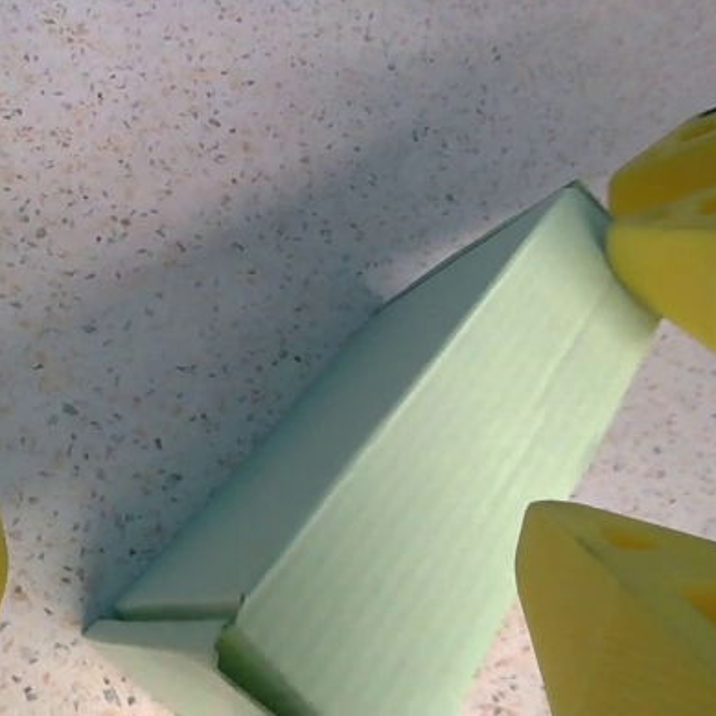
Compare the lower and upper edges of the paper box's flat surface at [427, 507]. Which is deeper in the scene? The upper edge.
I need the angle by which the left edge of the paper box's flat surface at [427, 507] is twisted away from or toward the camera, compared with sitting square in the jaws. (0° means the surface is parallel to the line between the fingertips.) Toward the camera by 23°.
